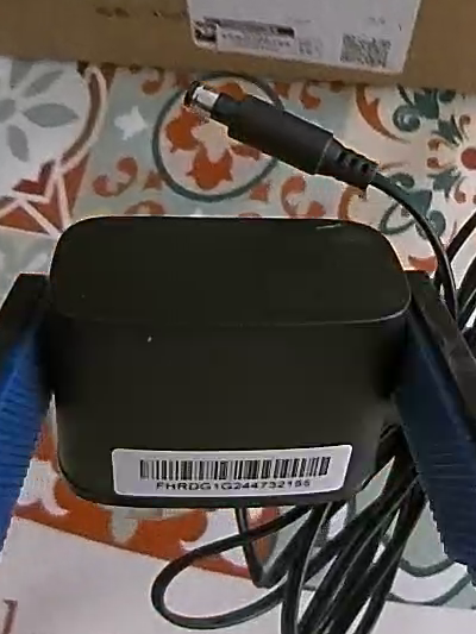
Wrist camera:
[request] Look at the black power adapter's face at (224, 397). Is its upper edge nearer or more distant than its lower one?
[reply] Nearer
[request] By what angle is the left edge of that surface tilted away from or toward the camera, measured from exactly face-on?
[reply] 0°
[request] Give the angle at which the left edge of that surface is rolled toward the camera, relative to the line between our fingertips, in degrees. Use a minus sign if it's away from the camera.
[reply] 0
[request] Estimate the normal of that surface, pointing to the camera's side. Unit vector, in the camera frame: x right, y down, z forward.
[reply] [0.02, 0.45, -0.89]
